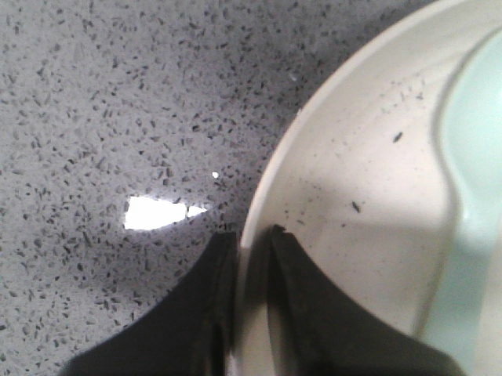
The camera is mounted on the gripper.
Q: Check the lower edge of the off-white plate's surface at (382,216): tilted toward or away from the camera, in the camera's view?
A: away
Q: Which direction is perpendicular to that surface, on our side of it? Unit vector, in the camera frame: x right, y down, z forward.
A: x=0.00, y=0.15, z=-0.99
